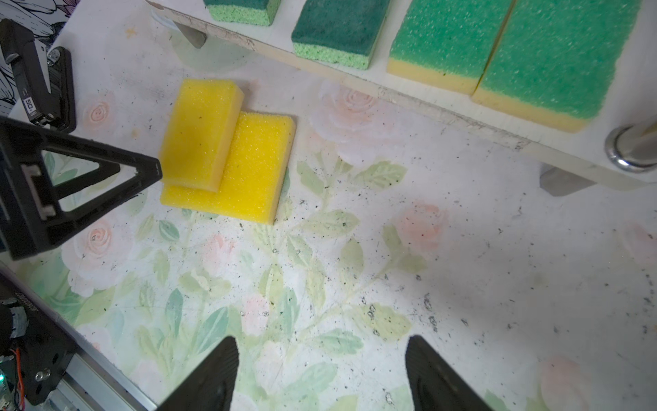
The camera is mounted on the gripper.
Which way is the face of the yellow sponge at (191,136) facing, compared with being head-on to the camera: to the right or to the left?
to the left
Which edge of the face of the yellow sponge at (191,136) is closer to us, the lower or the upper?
the lower edge
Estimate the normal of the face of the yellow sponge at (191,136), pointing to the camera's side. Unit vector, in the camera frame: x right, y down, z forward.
x=-0.19, y=-0.25, z=-0.95
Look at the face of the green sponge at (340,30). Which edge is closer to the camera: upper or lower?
the lower edge
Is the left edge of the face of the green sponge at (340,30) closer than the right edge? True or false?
false
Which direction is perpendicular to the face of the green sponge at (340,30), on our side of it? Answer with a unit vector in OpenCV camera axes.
x=-0.16, y=-0.22, z=-0.96
